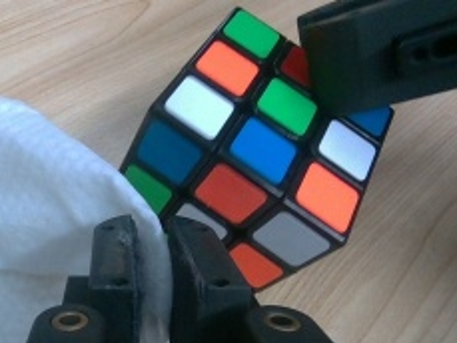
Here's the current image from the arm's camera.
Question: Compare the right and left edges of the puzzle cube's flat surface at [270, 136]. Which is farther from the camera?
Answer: right

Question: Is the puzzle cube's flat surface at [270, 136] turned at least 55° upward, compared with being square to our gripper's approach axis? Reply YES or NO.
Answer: NO

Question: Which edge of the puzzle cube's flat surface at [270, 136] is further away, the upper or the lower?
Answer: upper

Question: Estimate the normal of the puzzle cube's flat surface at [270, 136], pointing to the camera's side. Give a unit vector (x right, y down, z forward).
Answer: (0.45, -0.47, -0.76)

